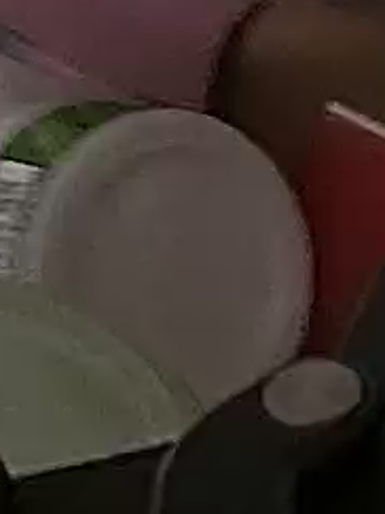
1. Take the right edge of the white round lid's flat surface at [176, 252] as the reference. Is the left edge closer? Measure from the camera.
Yes.
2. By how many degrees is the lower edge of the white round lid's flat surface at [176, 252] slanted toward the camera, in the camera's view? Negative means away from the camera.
-5
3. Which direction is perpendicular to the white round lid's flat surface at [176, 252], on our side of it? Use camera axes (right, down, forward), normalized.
x=0.50, y=0.08, z=-0.86
